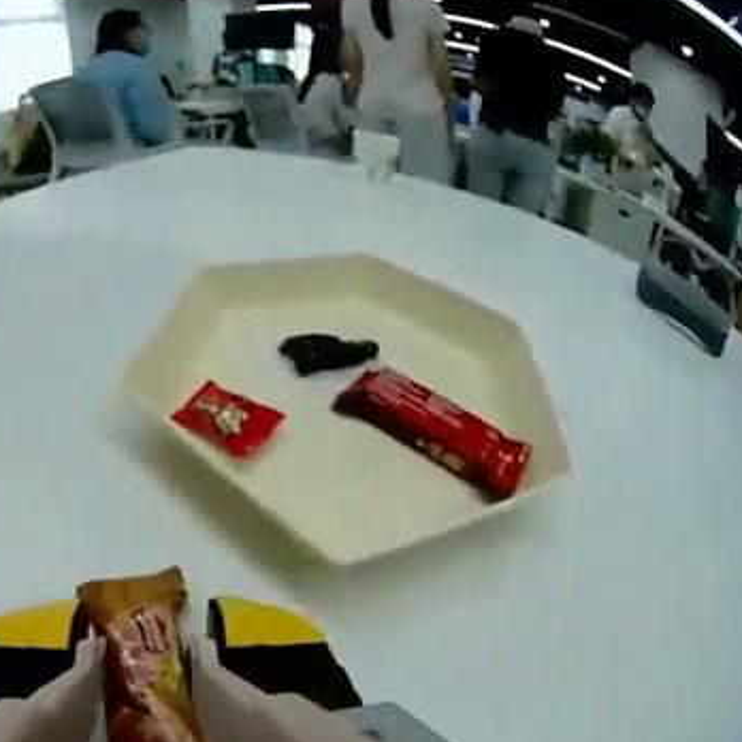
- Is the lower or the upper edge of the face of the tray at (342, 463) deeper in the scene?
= upper
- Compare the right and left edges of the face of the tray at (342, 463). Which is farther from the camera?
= right
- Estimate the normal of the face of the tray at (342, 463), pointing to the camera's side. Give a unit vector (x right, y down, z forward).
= [0.20, -0.78, -0.59]
